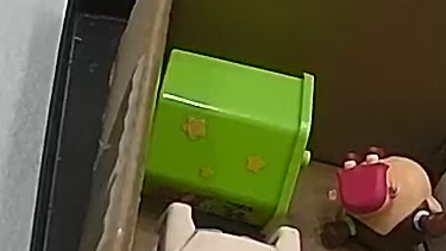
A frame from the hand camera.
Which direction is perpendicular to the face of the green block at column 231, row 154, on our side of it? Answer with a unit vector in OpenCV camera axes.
[-0.05, 0.18, -0.98]
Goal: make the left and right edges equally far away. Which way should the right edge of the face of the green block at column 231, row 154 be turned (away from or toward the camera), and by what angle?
Turn it away from the camera by 2 degrees.
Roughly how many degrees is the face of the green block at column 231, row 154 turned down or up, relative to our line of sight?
Down by 12 degrees.
